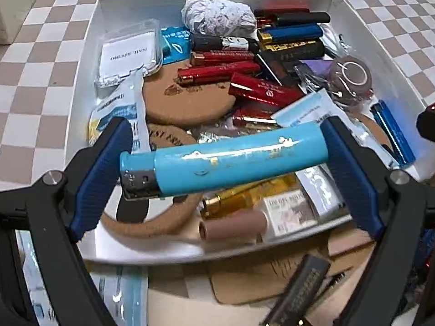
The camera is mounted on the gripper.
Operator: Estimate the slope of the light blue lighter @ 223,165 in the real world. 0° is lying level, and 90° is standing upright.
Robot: 4°
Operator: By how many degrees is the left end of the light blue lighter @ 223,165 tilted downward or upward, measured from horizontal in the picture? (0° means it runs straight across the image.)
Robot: 10° downward
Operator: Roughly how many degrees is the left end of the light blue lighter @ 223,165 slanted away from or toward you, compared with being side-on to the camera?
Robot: 6° toward me
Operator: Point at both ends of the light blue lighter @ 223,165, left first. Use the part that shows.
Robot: 120,178 and 325,140
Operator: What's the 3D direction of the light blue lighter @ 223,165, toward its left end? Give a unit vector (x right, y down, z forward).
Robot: [-0.98, 0.18, -0.06]
